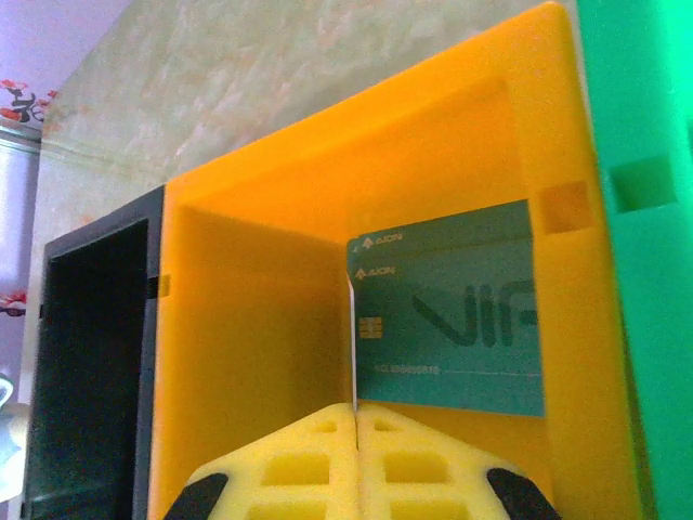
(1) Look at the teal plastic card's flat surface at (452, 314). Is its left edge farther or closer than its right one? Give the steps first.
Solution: Normal (right, down, forward): (-0.63, -0.11, -0.77)
Result: farther
